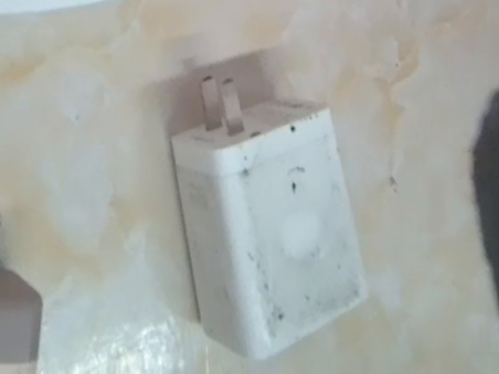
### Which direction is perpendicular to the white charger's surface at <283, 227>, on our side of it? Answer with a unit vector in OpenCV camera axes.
[0.60, 0.13, -0.79]

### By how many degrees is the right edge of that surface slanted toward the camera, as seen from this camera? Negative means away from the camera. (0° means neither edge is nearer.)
-40

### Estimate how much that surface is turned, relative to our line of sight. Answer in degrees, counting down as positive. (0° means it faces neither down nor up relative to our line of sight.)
11

